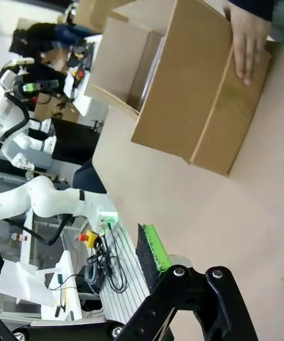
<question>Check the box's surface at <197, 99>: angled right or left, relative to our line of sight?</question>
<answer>Right.</answer>
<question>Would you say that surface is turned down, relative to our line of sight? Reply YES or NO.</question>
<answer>YES</answer>
